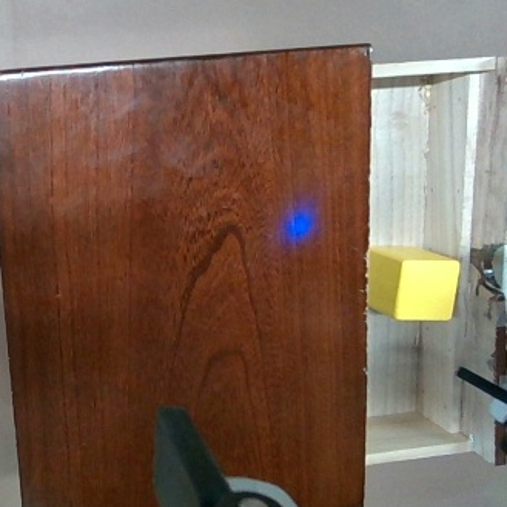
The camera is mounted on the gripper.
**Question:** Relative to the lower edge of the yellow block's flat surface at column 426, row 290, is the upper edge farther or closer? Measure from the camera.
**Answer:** Closer.

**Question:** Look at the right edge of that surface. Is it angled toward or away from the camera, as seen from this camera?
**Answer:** Away from the camera.

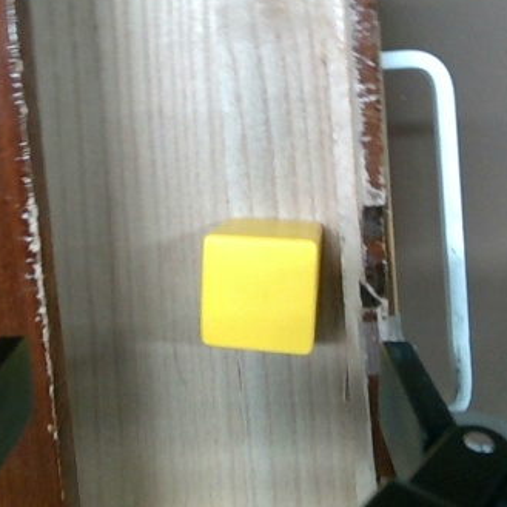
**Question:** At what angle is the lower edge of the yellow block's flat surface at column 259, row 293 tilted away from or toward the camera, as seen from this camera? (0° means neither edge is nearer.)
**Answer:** 17 degrees away from the camera.

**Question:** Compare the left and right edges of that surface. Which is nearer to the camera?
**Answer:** The right edge.

